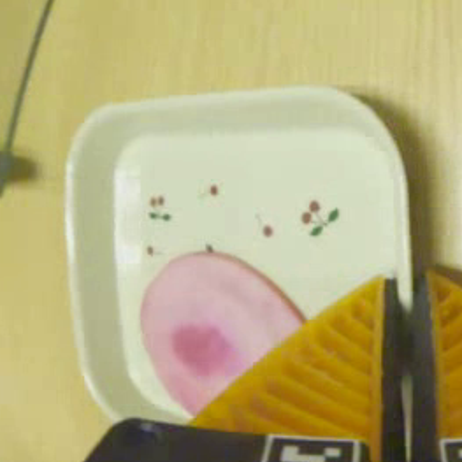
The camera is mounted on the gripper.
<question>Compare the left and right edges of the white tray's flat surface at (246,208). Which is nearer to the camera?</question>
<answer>the right edge</answer>
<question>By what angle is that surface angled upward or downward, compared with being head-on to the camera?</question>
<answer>3° downward</answer>
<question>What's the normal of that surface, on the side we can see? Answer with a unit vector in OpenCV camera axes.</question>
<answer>[-0.60, 0.08, -0.79]</answer>
